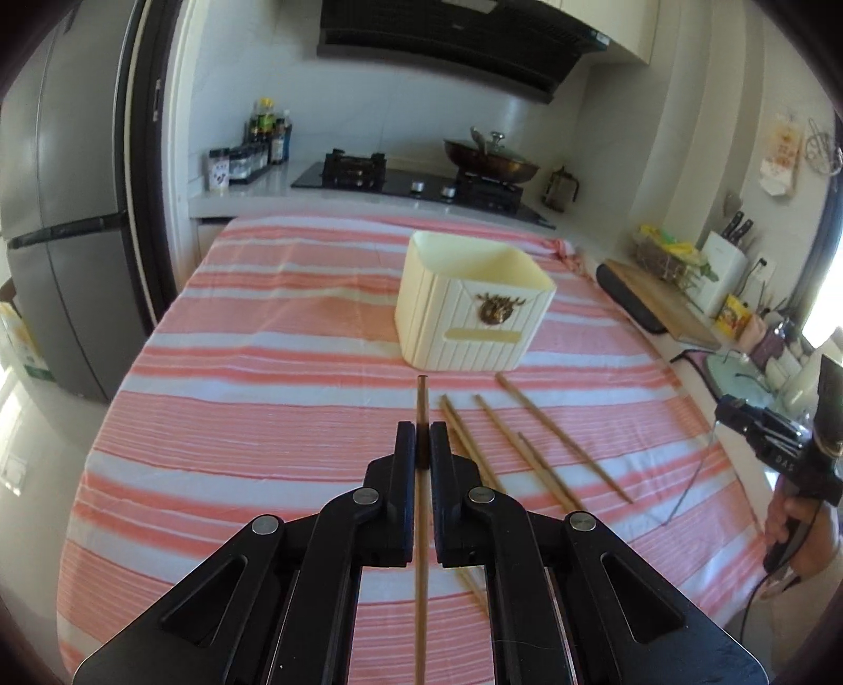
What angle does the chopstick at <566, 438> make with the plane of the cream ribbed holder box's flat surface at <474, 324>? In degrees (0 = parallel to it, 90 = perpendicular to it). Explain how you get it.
Ends: right <633, 503>; left <496, 374>
Axis, left to right (right, down, forward): (0.63, 0.60, -0.49)
Other normal: (0.16, 0.65, -0.74)
Result: 59°

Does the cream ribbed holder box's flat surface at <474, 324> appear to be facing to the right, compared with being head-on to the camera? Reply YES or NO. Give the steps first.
Normal (right, down, forward): (0.16, 0.65, -0.74)
Result: YES

